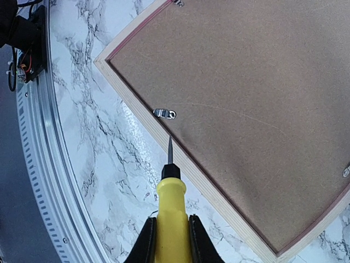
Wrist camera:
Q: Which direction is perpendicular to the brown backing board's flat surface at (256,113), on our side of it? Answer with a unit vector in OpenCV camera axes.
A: [-0.25, -0.05, -0.97]
